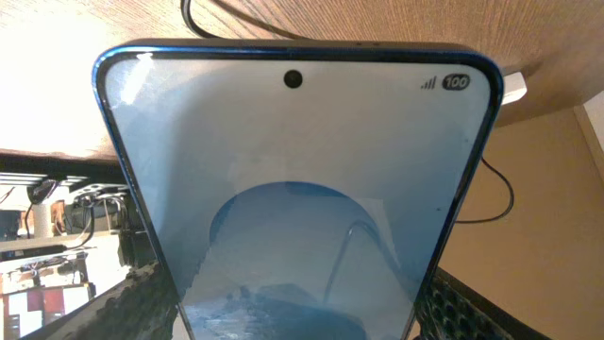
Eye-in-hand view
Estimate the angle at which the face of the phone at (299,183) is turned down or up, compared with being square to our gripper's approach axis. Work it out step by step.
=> Normal (right, down, forward): (-0.04, 0.52, -0.85)
Fingers: (0.01, -0.44, 0.90)
Result: 6 degrees down
